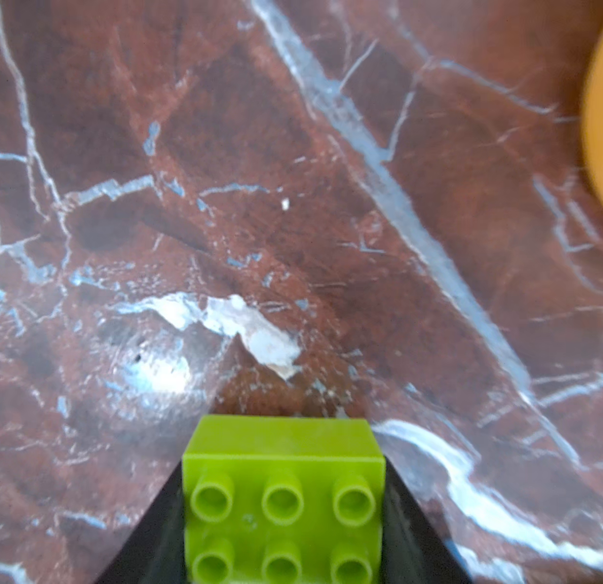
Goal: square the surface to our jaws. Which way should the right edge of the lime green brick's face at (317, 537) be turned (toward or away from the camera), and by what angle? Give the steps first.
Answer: Normal (right, down, forward): x=0.05, y=0.02, z=-1.00
Line between the fingertips: x=1.00, y=0.00, z=0.07
Result: Turn it 1 degree away from the camera
